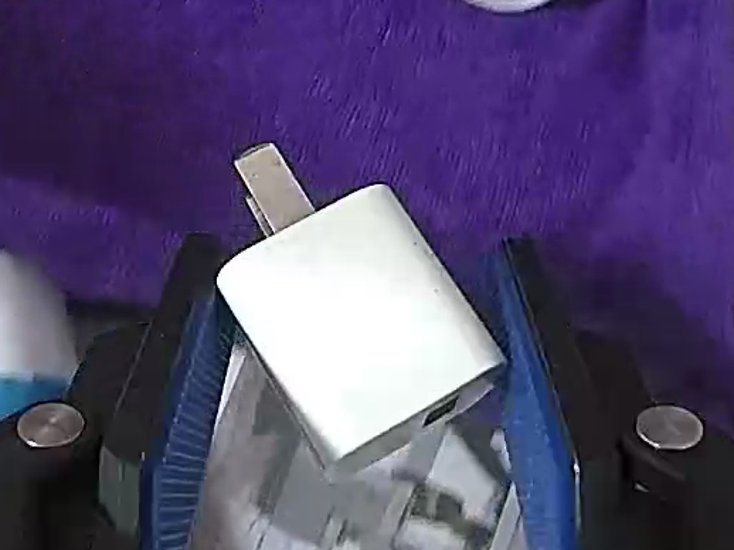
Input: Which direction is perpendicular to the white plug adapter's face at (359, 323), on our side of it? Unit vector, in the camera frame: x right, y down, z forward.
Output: [-0.11, -0.23, -0.97]
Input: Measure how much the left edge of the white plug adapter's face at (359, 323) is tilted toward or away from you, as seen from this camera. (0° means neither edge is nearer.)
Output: away by 7°
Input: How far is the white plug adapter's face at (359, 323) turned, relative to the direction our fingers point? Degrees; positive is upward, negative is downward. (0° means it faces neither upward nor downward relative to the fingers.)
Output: 43
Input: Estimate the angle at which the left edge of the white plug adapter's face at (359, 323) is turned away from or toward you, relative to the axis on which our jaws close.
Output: away by 7°
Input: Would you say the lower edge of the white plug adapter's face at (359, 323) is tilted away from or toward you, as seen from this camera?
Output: toward
